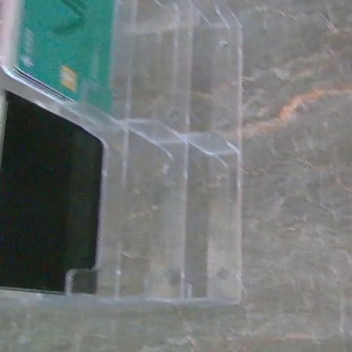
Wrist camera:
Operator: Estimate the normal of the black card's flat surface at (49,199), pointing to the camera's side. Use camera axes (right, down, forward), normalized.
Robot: (0.77, -0.21, -0.60)
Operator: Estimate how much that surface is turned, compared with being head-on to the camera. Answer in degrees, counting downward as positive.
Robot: -14
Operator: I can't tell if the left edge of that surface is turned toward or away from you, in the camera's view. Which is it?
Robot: Toward me.
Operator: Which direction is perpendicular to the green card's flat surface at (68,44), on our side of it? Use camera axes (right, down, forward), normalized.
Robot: (0.78, -0.17, -0.60)
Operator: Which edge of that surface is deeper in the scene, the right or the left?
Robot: The right edge.
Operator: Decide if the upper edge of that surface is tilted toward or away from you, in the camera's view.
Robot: Away from me.
